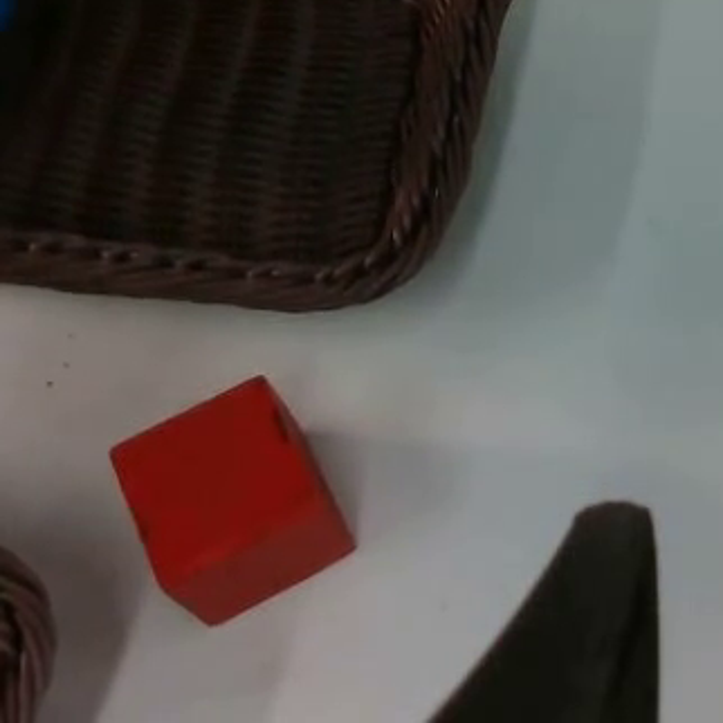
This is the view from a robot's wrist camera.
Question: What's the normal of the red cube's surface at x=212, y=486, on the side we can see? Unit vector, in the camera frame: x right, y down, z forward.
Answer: x=-0.22, y=-0.41, z=-0.88

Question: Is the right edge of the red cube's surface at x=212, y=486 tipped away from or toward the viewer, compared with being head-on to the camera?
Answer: Toward the viewer.

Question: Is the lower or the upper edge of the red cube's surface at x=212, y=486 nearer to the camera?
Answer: The lower edge.

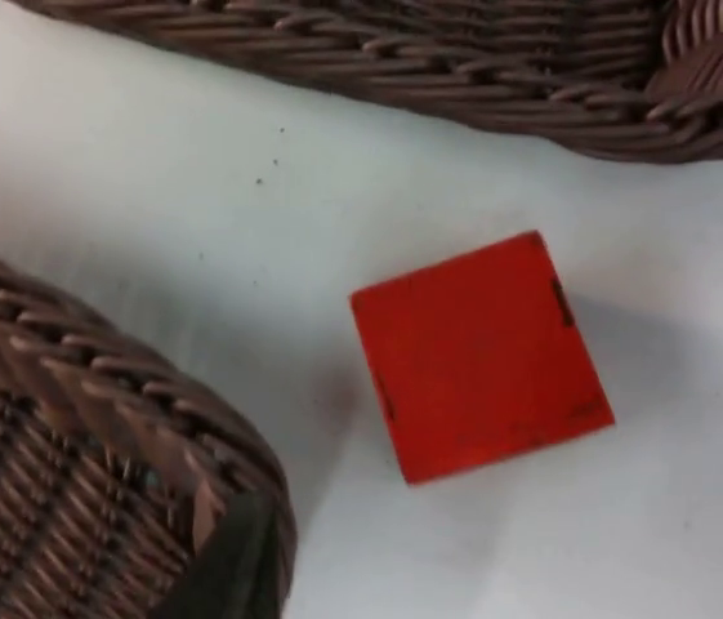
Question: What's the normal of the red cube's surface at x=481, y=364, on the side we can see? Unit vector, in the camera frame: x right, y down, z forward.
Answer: x=-0.12, y=-0.24, z=-0.96

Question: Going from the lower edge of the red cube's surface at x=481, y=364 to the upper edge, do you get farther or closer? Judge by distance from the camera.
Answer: Farther.

